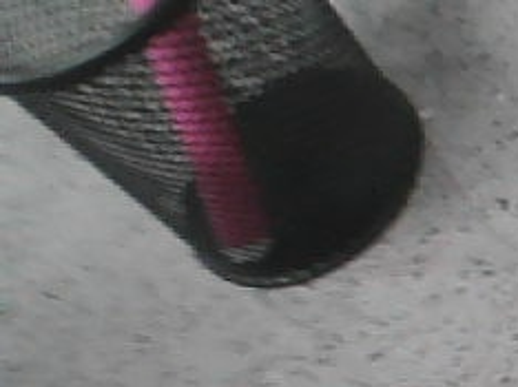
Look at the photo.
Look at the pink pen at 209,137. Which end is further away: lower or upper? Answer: lower
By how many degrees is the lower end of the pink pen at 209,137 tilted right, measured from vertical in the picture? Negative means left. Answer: 20
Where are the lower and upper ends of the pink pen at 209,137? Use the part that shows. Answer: 250,250 and 165,16
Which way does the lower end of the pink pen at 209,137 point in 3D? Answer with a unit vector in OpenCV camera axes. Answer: [0.19, 0.72, 0.67]
